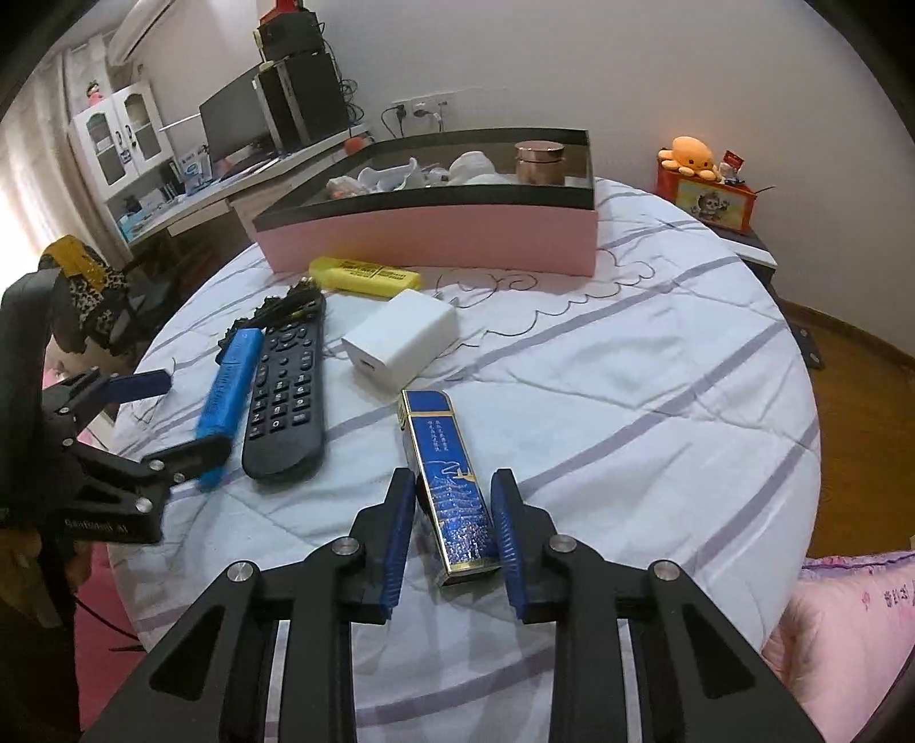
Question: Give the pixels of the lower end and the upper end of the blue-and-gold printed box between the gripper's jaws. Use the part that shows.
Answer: 477,577 and 419,385

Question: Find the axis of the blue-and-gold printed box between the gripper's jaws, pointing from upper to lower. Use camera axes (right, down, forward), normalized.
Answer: x=0.27, y=0.67, z=-0.69

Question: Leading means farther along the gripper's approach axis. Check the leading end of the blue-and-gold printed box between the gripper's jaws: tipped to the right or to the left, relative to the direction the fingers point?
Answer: left

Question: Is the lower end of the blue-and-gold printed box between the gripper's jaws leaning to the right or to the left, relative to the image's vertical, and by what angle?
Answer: right by 17°

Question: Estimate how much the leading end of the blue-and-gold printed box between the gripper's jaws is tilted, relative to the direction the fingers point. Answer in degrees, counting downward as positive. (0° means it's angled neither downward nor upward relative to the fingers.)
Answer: -32

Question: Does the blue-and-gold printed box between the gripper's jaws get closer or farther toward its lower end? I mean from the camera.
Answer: closer

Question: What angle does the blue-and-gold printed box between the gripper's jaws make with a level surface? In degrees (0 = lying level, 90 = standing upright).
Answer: 1°

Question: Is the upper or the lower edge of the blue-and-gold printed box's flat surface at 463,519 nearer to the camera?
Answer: lower

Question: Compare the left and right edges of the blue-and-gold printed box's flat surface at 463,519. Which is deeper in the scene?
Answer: right

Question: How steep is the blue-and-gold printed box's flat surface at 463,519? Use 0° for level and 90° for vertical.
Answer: 18°

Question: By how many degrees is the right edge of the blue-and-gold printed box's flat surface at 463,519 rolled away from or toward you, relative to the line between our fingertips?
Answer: away by 8°

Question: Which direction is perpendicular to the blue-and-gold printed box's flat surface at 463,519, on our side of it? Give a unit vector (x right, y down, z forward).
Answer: x=0.16, y=-0.70, z=-0.69

